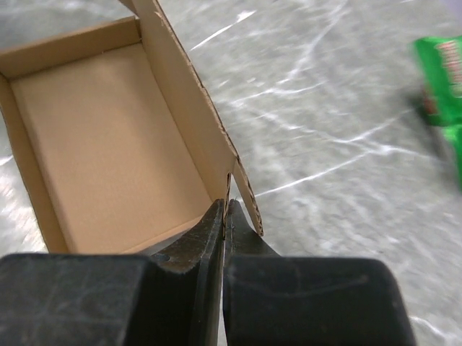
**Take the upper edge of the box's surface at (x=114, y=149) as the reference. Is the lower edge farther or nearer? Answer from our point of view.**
nearer

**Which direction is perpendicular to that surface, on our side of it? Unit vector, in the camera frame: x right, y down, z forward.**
(0.16, -0.25, -0.96)

